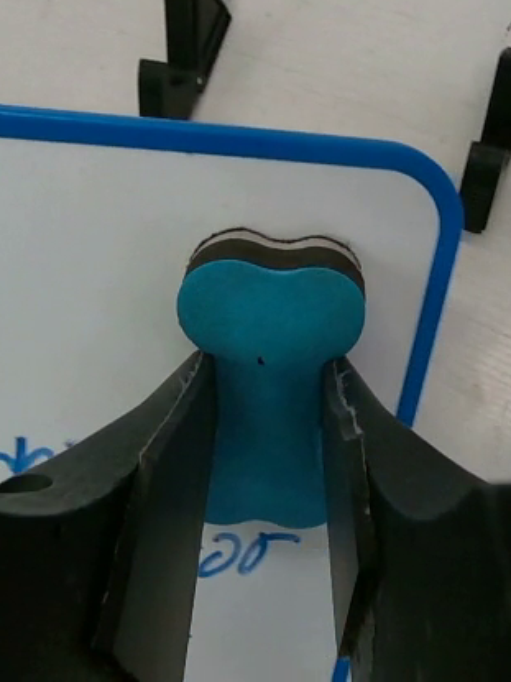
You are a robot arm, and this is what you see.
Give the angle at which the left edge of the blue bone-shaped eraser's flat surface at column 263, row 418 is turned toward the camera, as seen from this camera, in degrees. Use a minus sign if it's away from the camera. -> -6
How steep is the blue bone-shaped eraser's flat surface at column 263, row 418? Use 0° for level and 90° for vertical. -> 37°
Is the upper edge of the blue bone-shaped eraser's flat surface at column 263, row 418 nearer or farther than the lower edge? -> nearer
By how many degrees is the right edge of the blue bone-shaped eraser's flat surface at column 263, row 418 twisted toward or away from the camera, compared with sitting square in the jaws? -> toward by 2°
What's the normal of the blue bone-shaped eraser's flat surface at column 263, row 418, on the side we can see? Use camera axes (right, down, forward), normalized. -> x=-0.10, y=0.43, z=-0.90
